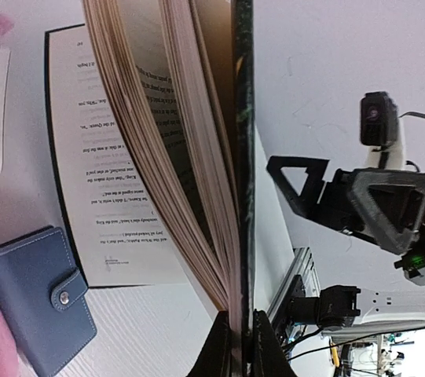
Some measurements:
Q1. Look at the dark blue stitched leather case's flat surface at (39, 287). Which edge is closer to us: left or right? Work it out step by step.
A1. Normal (right, down, forward): (0.80, -0.14, -0.59)
Result: the left edge

